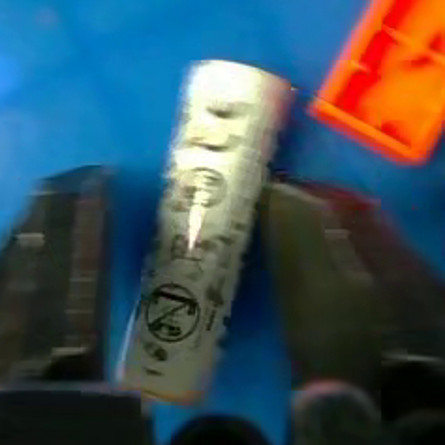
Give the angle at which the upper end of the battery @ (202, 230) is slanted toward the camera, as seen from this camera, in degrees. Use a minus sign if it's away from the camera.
18
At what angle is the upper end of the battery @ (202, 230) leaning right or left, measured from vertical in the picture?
15 deg right
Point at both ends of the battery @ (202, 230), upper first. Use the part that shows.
(246, 65) and (156, 397)
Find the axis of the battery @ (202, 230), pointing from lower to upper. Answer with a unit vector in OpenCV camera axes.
x=0.26, y=-0.93, z=-0.28
